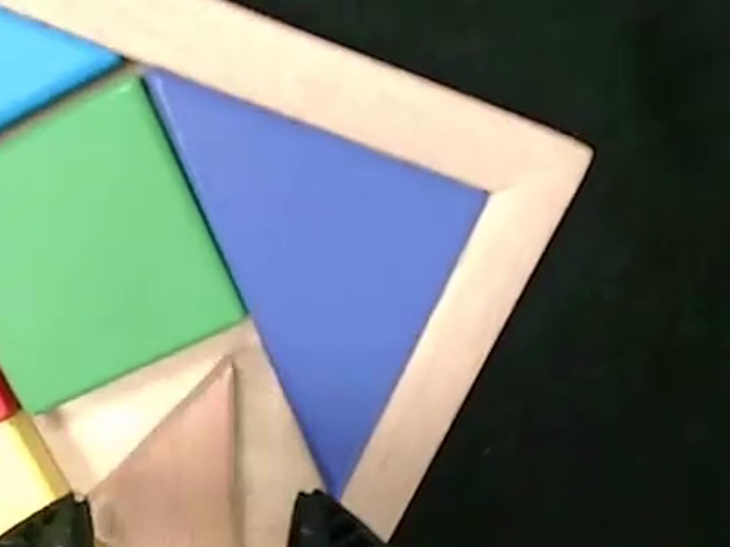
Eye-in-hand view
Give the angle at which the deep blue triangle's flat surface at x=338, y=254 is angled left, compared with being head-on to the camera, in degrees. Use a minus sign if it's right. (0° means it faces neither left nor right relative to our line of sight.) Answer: -10
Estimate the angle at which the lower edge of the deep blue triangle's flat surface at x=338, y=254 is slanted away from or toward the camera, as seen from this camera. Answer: 10 degrees away
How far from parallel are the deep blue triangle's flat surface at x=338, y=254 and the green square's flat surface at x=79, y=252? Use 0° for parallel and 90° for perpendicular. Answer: 1 degree
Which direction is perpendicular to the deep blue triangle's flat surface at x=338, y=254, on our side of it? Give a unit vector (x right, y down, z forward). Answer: x=0.20, y=0.19, z=-0.96
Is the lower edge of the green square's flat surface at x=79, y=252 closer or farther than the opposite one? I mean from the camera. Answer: farther
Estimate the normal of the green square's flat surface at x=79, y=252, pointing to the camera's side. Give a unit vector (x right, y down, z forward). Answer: x=0.19, y=0.18, z=-0.96
